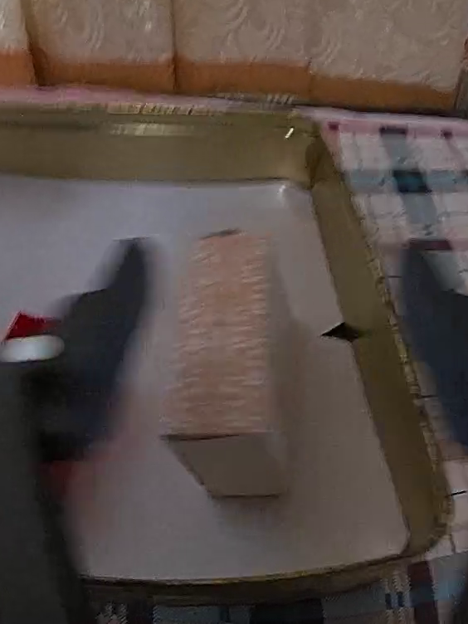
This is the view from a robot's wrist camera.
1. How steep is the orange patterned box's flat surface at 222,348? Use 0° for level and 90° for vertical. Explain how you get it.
Normal (right, down, forward): (-0.02, -0.66, -0.75)
Up: (0.06, -0.63, -0.78)
Result: 5°
